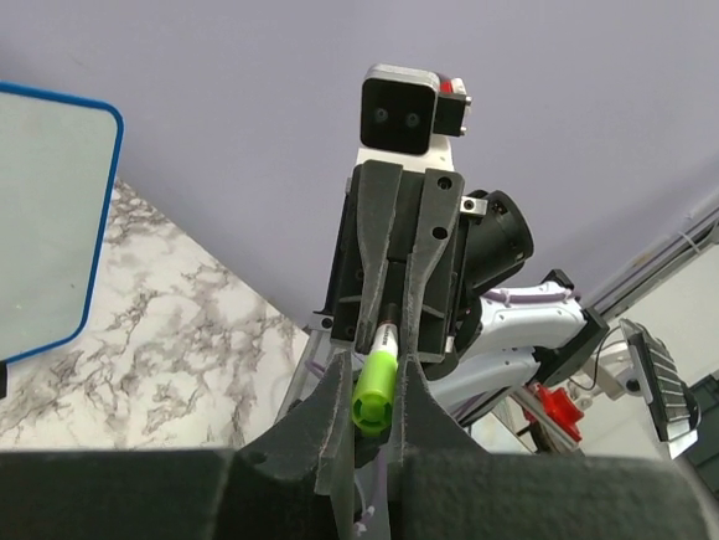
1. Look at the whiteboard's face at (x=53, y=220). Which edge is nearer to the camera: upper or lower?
The upper edge.
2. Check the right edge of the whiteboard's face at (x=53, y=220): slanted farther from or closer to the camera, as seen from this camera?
Farther from the camera.
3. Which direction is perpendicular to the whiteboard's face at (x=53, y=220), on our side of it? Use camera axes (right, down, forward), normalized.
(0.88, 0.42, -0.22)
